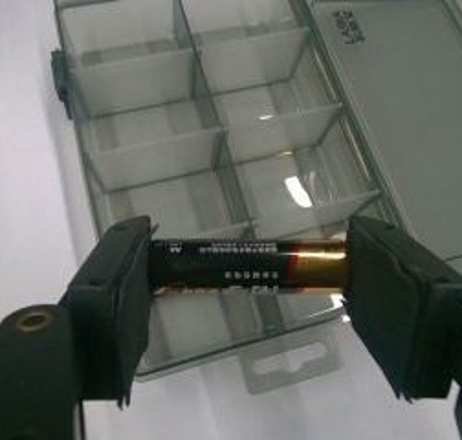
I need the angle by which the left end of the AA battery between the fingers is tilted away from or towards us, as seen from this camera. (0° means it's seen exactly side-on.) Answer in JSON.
{"direction": "towards", "degrees": 3}
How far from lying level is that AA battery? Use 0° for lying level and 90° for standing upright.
5 degrees.
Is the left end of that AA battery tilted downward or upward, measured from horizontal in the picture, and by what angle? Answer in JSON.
{"direction": "up", "degrees": 1}
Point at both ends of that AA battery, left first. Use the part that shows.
[149, 263] and [347, 266]
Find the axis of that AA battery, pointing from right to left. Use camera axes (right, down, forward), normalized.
[-1.00, -0.01, -0.02]
